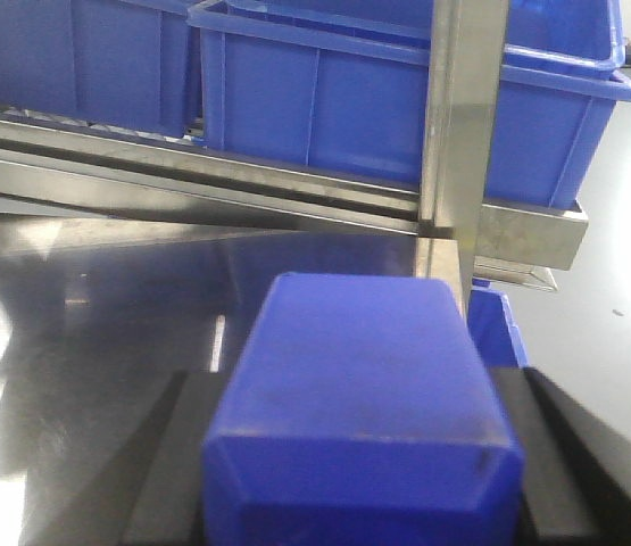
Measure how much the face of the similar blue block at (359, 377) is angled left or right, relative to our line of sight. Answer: left by 1°
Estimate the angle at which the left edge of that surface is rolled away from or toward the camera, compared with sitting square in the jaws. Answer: away from the camera by 2°
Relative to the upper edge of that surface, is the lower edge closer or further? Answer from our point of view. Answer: closer
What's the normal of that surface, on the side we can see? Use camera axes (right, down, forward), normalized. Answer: x=-0.04, y=-0.93, z=-0.37
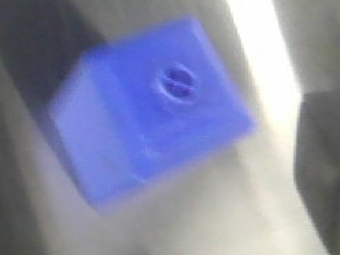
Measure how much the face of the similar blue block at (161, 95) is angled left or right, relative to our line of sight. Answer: right by 15°
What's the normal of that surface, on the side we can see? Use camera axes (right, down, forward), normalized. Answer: x=0.26, y=-0.31, z=-0.92
